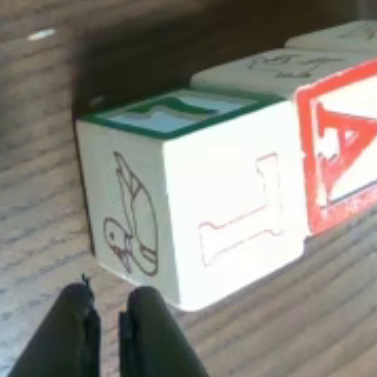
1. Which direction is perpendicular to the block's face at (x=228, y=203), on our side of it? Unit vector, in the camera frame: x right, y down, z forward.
x=0.56, y=0.22, z=-0.80
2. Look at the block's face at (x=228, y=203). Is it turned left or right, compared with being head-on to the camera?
Right.
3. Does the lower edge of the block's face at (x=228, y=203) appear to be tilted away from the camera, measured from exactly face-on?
Yes.
